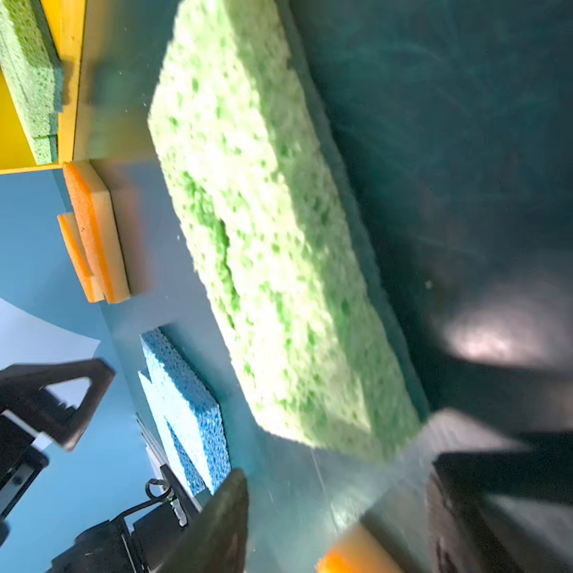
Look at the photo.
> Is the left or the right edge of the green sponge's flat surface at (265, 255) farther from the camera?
Left.
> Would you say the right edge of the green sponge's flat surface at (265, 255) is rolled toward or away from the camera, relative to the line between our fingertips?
Toward.
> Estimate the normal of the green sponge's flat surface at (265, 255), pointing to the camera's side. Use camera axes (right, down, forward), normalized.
(-0.81, 0.29, -0.52)
